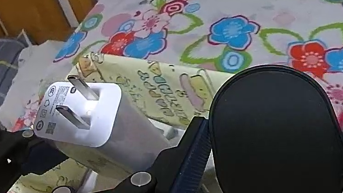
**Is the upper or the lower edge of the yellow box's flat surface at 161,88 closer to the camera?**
upper

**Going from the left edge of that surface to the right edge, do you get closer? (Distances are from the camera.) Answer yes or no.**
yes

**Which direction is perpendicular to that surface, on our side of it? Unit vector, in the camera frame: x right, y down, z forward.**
(-0.46, 0.67, -0.58)

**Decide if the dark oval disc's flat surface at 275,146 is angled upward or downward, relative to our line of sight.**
up

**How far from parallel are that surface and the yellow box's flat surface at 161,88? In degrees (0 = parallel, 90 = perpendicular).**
73 deg

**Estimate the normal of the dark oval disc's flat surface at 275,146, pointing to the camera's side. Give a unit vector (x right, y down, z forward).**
(-0.34, -0.49, -0.80)

